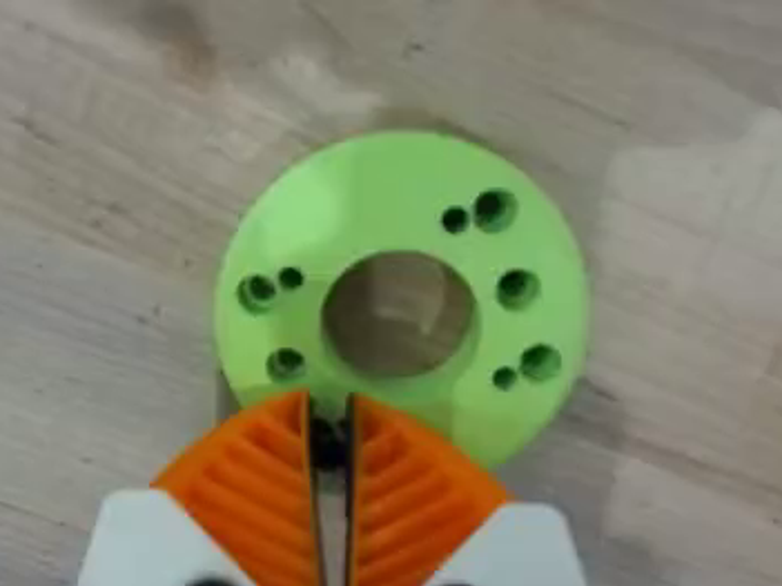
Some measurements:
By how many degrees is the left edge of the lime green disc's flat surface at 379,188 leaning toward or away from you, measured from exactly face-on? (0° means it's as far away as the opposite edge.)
Toward me by 1 degree

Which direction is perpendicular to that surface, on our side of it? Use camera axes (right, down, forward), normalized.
[0.04, 0.20, -0.98]

